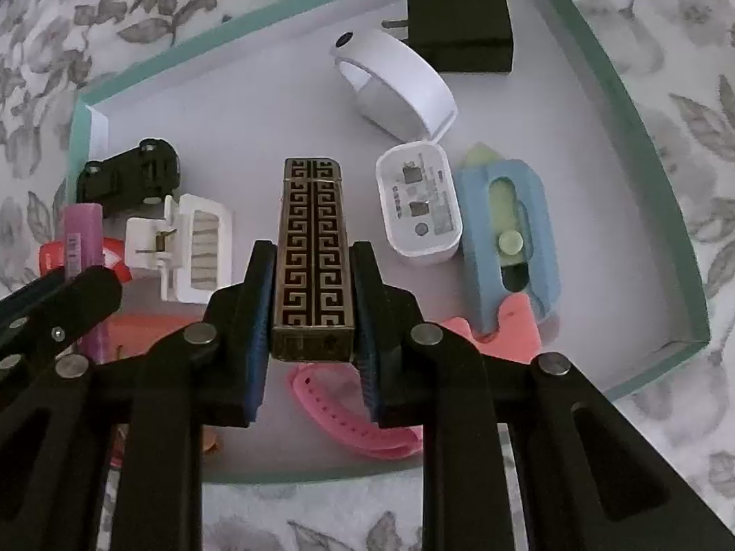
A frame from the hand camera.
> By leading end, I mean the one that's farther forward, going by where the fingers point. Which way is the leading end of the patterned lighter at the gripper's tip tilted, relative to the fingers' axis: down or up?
up
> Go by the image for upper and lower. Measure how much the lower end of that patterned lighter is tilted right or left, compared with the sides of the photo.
right by 2°
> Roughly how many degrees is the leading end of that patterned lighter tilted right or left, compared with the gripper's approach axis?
left by 1°
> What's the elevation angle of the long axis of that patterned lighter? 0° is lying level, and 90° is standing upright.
37°
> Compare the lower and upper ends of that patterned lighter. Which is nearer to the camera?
lower
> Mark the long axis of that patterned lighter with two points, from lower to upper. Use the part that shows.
(x=316, y=363) and (x=309, y=157)
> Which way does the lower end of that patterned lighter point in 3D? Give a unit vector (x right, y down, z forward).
[0.13, 0.72, -0.69]
